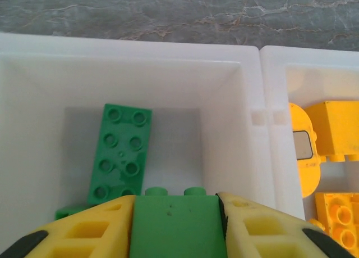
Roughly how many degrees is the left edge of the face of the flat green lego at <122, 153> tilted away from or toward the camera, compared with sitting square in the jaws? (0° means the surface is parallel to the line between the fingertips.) 15 deg toward
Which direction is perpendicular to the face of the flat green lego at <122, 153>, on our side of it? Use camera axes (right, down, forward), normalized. [0.24, -0.15, -0.96]
